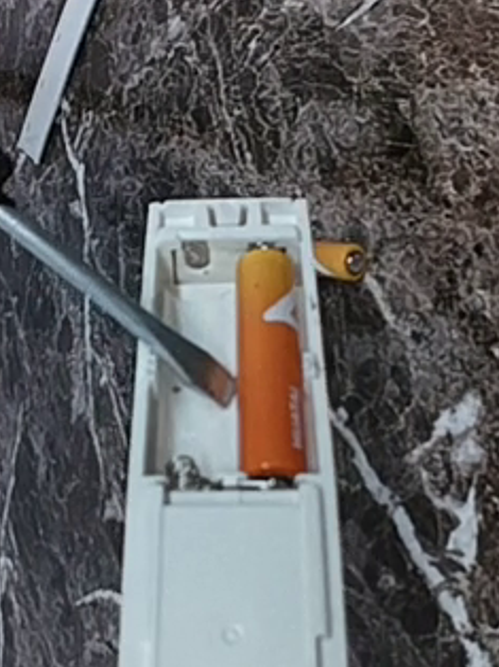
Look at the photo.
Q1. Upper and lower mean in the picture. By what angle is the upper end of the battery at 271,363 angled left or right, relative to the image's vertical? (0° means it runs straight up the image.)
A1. 3° left

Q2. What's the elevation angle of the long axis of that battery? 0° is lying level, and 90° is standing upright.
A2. 20°

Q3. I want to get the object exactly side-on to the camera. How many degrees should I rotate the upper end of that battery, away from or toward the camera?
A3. turn it 35° toward the camera

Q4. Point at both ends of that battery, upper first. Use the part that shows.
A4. 265,247 and 276,479

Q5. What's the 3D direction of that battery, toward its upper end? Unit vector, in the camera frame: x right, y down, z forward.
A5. (-0.02, -0.81, 0.59)

